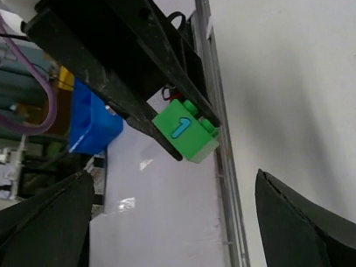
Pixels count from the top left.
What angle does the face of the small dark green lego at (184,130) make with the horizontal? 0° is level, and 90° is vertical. 47°.
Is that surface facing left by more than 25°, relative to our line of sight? Nope.
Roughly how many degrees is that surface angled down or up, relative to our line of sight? Up by 12°.
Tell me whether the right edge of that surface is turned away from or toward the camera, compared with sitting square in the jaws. Toward.
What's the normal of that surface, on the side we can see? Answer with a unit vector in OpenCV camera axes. (-0.25, -0.20, -0.95)
